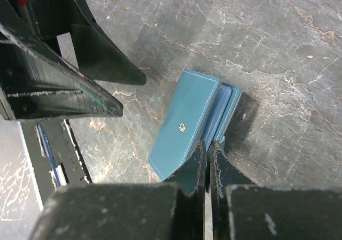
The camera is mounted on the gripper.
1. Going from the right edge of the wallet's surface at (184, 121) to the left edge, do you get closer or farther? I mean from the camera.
Farther.
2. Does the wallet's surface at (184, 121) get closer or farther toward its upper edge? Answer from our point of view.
Farther.
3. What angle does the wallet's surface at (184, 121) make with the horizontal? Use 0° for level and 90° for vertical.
23°.
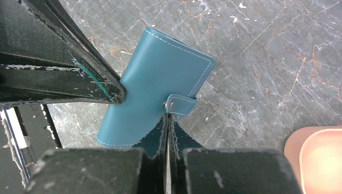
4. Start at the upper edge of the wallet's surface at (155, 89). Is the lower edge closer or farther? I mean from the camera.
Farther.
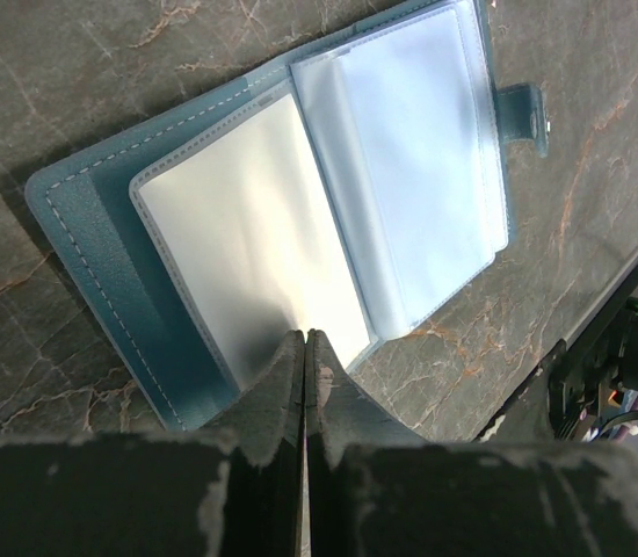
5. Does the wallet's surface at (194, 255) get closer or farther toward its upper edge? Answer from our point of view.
Closer.
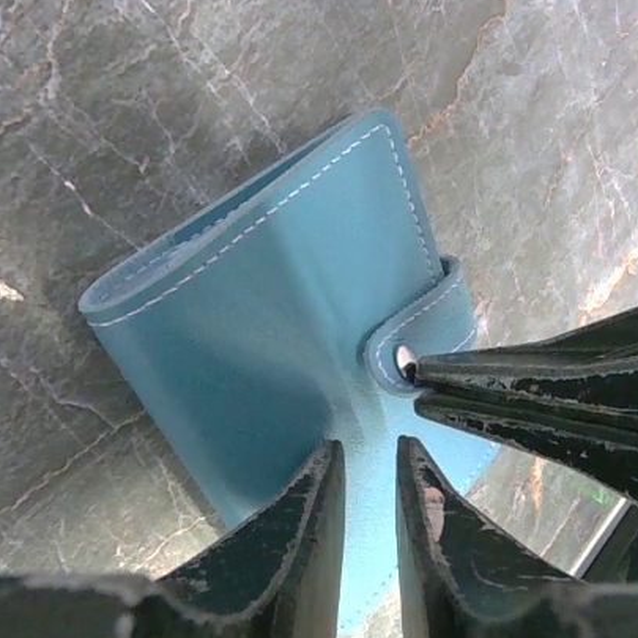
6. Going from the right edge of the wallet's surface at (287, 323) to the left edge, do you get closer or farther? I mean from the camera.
Closer.
